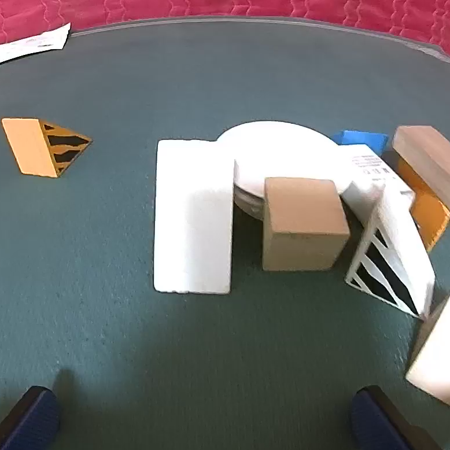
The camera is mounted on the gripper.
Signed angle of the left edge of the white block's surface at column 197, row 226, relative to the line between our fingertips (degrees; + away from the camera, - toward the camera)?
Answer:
2
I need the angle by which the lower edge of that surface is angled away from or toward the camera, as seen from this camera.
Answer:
away from the camera by 3 deg
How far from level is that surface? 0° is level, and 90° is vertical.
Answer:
48 deg
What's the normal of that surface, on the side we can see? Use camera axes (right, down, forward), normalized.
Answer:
[0.03, 0.05, -1.00]
